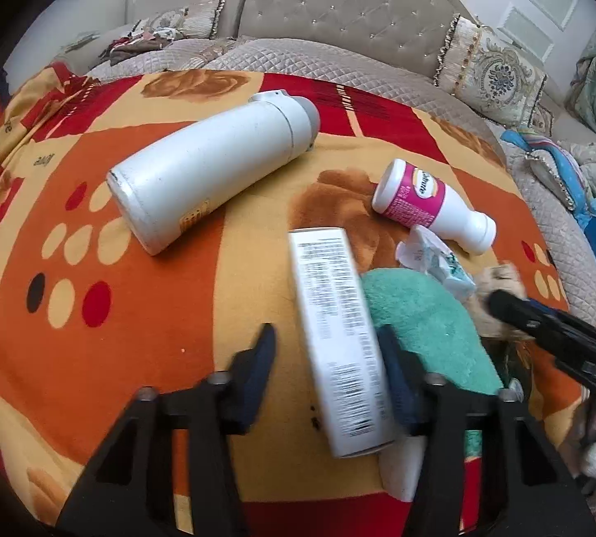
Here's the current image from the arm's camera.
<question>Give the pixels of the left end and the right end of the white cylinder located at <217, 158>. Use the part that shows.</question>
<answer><126, 220> and <318, 112></answer>
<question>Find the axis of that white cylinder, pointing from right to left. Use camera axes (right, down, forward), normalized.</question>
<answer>(-0.62, 0.64, -0.46)</answer>
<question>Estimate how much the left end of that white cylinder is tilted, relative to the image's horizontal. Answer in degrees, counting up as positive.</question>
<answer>-29</answer>
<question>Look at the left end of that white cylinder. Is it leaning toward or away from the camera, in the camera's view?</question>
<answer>toward the camera</answer>
